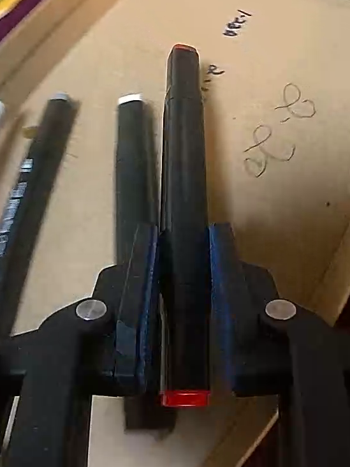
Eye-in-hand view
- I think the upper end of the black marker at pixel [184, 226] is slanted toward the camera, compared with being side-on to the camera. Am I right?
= No.
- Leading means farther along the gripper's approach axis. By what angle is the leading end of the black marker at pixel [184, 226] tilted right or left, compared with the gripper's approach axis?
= 0°.
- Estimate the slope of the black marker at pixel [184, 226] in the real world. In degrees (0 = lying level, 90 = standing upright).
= 9°.
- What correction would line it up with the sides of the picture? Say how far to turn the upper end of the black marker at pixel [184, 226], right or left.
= Turn it 1° right.
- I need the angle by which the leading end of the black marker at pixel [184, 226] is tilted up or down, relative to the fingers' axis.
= 32° up.
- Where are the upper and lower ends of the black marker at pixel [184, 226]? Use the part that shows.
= [181, 44] and [185, 406]
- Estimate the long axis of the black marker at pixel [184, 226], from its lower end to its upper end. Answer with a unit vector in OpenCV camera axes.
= (0.00, -0.88, 0.47)
